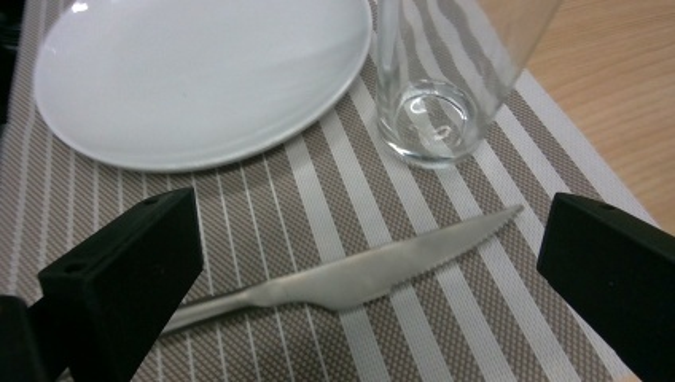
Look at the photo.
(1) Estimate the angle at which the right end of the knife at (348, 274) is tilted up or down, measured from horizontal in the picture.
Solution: Up by 16 degrees.
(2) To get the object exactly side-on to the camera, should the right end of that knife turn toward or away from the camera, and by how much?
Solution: Turn it toward the camera by 3 degrees.
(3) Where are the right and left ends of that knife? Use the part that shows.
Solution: (529, 223) and (160, 327)
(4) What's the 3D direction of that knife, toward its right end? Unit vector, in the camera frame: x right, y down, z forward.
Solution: (0.96, -0.25, 0.07)
